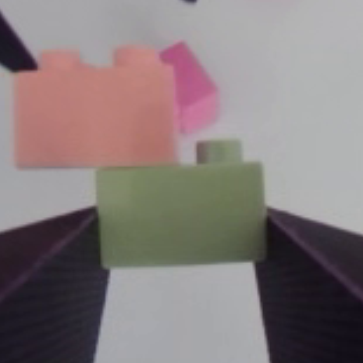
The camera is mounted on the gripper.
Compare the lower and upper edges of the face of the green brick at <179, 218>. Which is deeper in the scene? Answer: Lower
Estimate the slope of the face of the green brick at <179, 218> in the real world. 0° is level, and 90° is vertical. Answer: 22°
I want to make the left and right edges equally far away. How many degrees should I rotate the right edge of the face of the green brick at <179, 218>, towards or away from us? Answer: Turn it away from us by 4°
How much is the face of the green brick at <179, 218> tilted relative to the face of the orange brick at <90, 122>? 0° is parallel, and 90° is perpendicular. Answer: 6°
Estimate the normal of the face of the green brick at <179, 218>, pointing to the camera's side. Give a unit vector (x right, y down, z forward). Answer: x=-0.06, y=0.07, z=-1.00
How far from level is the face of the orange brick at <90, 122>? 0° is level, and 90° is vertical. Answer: 21°
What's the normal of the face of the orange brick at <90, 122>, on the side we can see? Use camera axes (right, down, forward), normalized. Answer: x=0.04, y=0.05, z=-1.00
